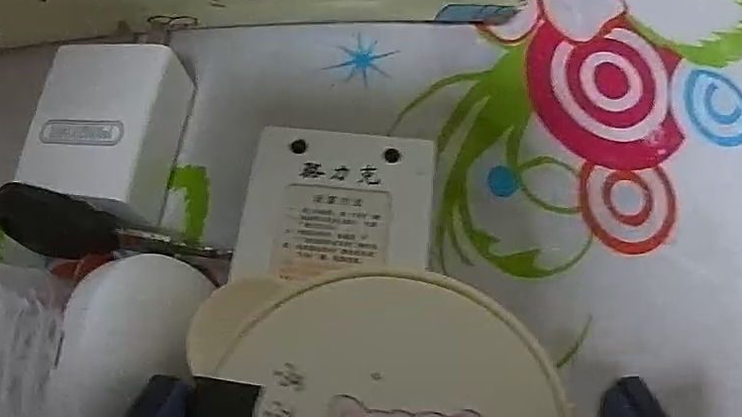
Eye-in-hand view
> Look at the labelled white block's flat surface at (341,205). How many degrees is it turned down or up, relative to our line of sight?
26 deg up
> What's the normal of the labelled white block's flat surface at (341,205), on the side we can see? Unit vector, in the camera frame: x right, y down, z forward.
(-0.02, -0.43, -0.90)
